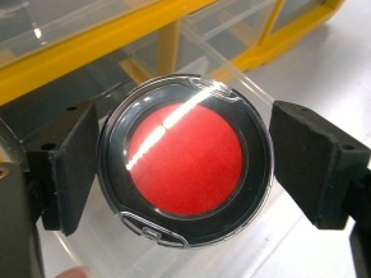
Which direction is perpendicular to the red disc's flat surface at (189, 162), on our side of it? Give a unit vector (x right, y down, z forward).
[0.05, -0.26, -0.96]
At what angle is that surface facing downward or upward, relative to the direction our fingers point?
up by 31°
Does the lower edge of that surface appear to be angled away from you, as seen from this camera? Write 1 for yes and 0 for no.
0
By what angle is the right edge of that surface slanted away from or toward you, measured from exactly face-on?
away by 4°
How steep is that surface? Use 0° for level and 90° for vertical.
17°
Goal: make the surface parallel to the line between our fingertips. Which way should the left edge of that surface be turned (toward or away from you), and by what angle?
turn it toward me by 1°
